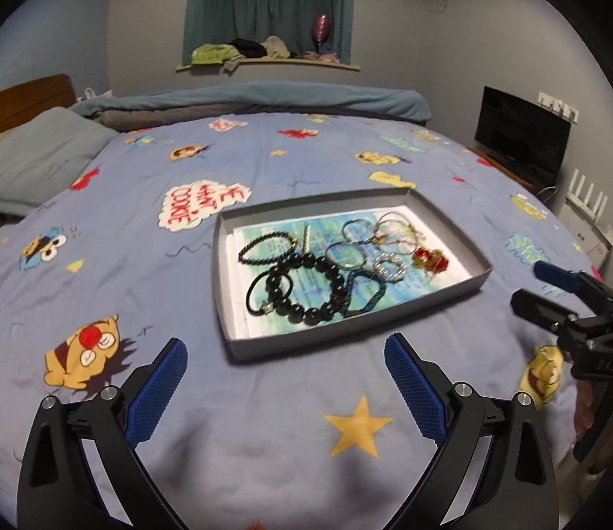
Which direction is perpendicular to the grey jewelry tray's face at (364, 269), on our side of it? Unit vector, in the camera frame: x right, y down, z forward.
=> [0.03, -0.72, -0.69]
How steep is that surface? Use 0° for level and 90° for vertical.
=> 1°
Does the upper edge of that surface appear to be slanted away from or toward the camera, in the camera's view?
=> Away
